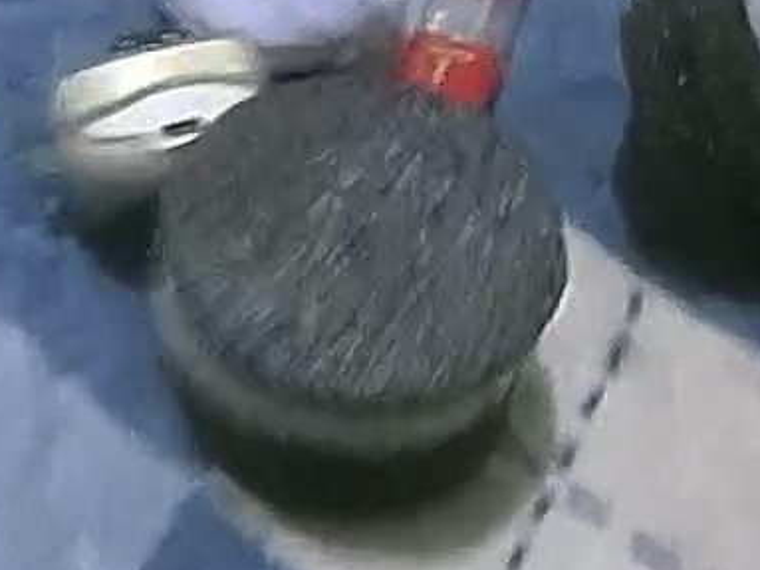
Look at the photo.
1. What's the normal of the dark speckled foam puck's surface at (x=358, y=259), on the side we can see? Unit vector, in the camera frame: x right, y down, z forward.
x=0.13, y=-0.54, z=-0.84
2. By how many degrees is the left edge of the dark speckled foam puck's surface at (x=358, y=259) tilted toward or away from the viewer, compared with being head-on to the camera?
Toward by 8 degrees
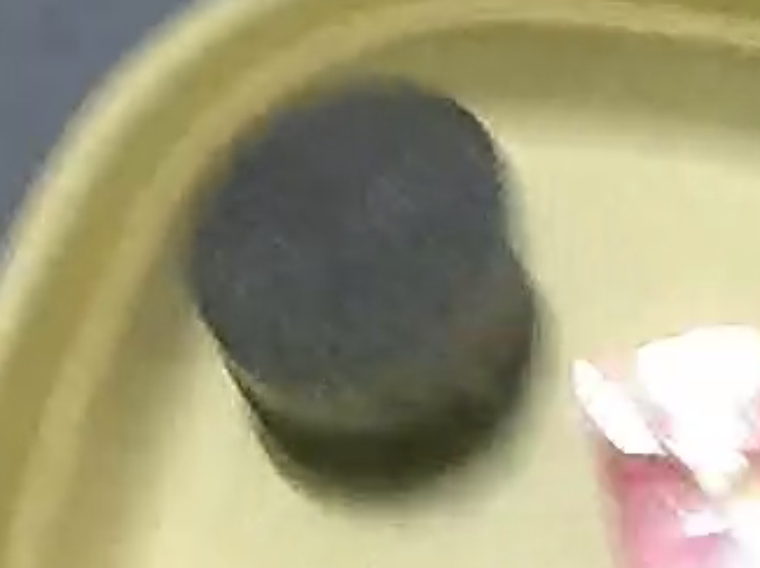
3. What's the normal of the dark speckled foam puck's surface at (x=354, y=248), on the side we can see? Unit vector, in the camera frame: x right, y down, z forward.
x=-0.24, y=-0.50, z=-0.83
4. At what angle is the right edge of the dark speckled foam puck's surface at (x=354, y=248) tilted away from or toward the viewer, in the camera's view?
Toward by 17 degrees
